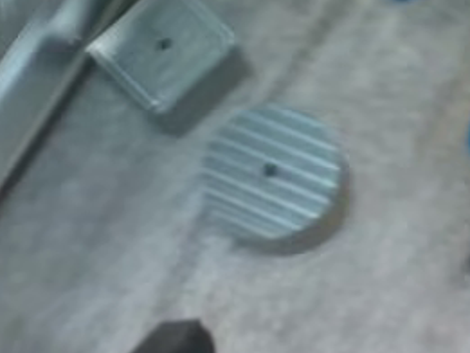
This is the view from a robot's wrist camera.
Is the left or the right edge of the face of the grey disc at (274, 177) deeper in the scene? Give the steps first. Normal (right, down, forward): (-0.25, -0.24, -0.94)
Result: left
